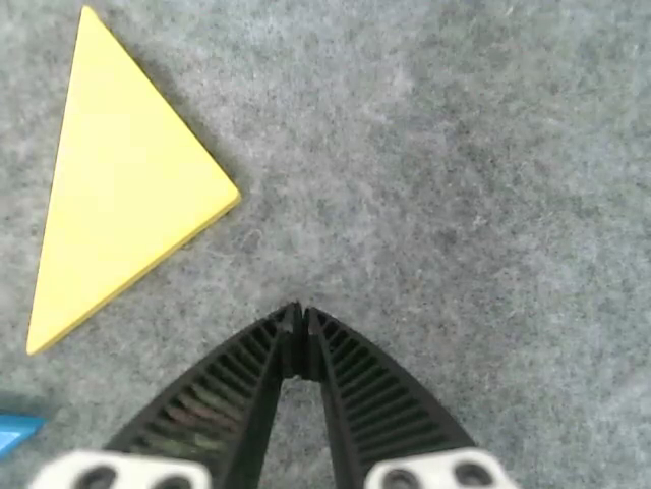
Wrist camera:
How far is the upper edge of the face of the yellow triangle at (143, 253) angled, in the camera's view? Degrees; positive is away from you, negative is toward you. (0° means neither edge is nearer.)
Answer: 3
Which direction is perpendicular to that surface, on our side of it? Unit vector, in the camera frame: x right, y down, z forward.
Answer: (0.09, -0.06, -0.99)
